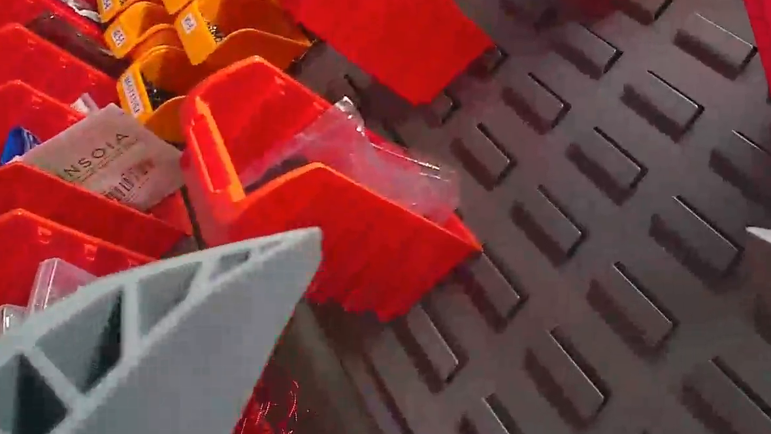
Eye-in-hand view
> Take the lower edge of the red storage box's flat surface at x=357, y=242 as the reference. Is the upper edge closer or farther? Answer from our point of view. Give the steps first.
Normal (right, down, forward): (0.38, 0.72, -0.58)
Result: closer
